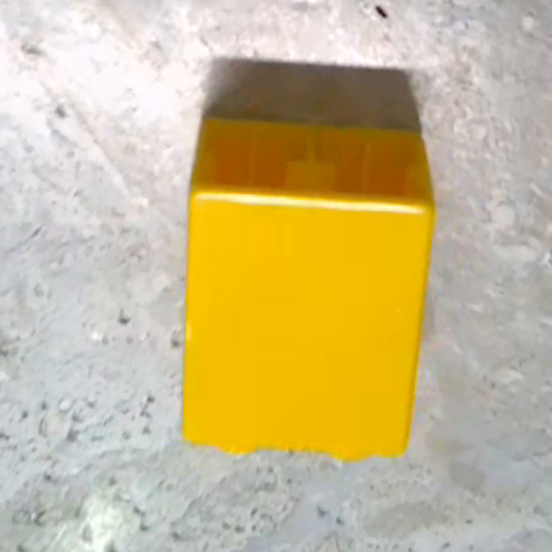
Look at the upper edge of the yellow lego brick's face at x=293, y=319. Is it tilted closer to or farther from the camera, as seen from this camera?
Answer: closer
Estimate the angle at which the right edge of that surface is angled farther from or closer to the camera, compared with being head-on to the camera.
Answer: 1° farther
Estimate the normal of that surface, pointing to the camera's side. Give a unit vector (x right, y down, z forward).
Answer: x=-0.01, y=0.64, z=-0.77
